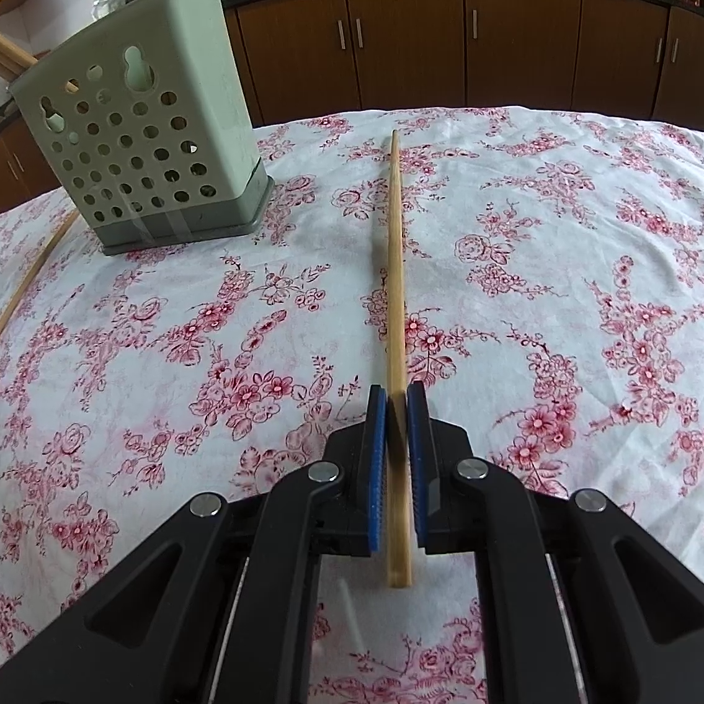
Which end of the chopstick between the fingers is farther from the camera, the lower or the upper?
The upper end.

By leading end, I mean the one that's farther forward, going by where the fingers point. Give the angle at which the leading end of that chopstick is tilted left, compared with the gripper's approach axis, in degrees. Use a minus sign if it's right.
1

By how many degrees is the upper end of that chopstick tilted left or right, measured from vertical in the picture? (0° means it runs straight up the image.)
Left by 1 deg.

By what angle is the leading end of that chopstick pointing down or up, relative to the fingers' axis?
Up by 35 deg.

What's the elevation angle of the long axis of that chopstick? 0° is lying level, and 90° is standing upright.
0 deg.

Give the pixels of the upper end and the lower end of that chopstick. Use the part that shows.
(394, 130) and (399, 587)

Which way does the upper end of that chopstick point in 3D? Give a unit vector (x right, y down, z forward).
[0.06, -0.85, 0.53]

